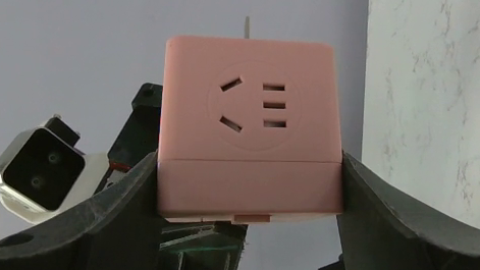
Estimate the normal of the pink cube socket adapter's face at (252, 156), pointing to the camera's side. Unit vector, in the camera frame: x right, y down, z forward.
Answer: x=0.09, y=-0.28, z=-0.95
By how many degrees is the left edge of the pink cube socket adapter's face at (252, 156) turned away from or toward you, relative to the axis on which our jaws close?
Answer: toward by 8°
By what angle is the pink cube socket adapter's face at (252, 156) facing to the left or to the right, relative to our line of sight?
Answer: right by 7°
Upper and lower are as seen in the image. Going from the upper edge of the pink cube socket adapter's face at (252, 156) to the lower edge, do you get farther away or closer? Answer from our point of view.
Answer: closer
